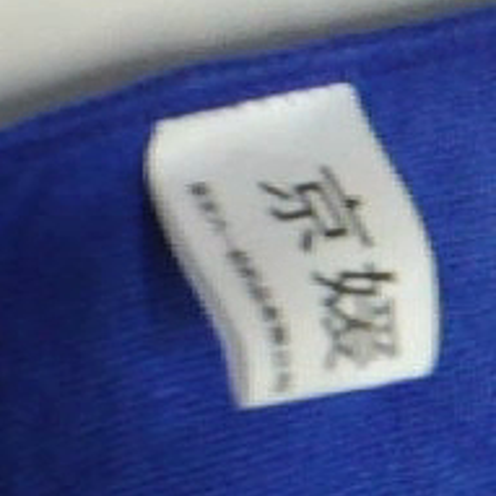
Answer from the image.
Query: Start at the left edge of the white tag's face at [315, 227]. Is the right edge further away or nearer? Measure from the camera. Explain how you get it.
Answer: Normal (right, down, forward): [0.42, -0.51, -0.75]
Result: further away
